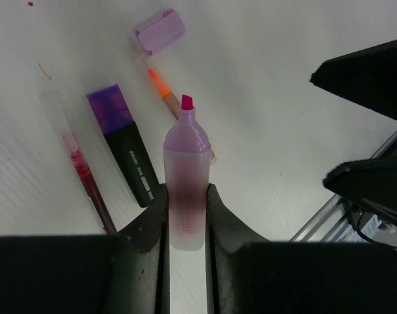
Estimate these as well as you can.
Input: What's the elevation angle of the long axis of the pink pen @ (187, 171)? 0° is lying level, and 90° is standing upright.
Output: 19 degrees.
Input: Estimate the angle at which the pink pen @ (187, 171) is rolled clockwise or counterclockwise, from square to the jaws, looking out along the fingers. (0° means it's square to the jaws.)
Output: 2 degrees CW.
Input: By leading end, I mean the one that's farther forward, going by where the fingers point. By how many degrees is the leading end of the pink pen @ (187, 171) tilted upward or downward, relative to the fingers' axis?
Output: 70 degrees up.
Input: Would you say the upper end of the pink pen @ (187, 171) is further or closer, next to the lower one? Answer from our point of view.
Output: Closer.
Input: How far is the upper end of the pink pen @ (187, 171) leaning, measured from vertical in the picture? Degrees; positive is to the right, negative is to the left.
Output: 1
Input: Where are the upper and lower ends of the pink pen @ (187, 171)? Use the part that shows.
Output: (188, 95) and (186, 250)
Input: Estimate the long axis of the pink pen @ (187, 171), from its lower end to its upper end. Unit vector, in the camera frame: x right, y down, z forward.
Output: [0.03, -0.87, -0.50]
